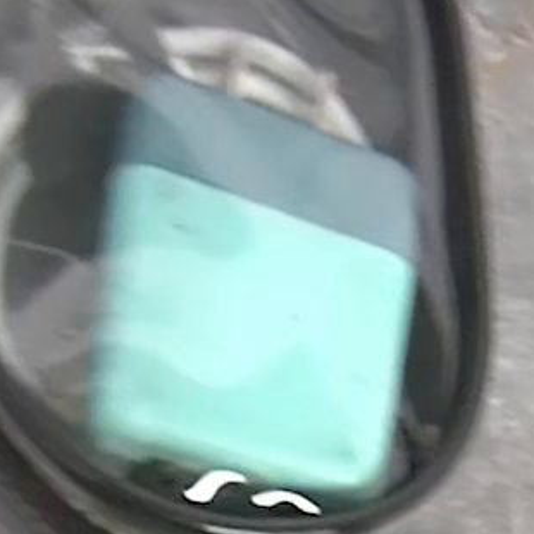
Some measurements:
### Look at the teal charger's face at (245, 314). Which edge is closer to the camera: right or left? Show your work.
Normal (right, down, forward): [0.27, -0.46, -0.85]
Result: Left.

